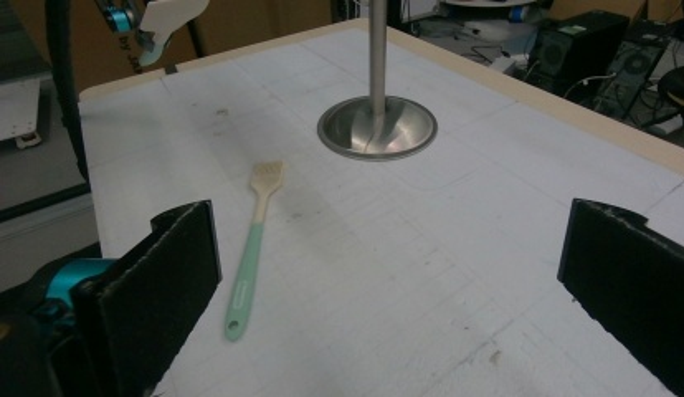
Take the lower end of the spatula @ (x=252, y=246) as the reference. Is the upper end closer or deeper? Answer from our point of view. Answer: deeper
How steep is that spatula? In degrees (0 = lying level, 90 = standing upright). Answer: 0°
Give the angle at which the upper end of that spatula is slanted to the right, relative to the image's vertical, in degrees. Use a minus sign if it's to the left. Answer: 12
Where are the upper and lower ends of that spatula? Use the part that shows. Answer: (x=271, y=160) and (x=233, y=340)
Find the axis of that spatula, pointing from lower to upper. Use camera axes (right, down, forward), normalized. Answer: [-0.02, -0.67, 0.74]
